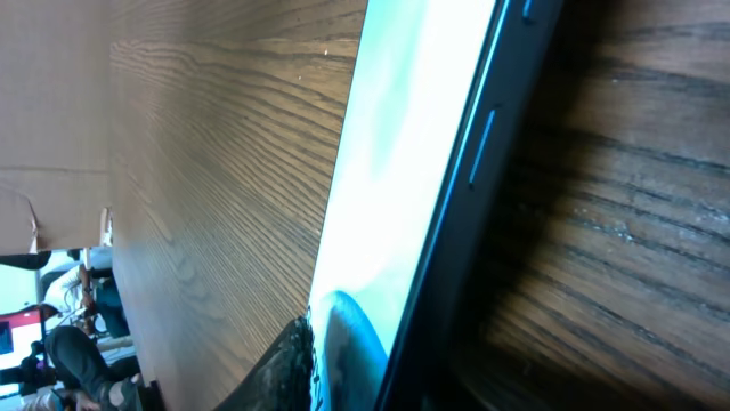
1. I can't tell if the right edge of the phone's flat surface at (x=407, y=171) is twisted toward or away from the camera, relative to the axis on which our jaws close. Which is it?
toward
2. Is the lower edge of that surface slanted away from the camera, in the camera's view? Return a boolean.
false
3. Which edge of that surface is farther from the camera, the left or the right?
left
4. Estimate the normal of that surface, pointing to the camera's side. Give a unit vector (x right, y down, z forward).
(-0.86, -0.10, -0.51)
